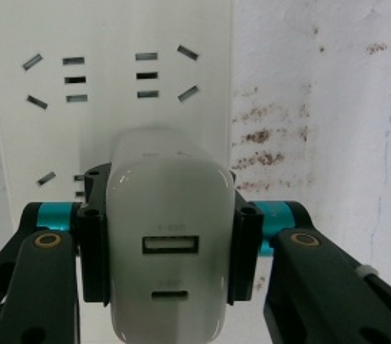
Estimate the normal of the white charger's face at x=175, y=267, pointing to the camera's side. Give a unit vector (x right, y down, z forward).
(0.22, 0.29, -0.93)
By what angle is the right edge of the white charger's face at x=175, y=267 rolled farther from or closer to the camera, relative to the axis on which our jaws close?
0°.
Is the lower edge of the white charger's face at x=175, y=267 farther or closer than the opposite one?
Farther.
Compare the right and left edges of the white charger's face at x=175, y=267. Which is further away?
Right.
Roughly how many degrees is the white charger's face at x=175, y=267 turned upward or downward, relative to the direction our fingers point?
1° up.
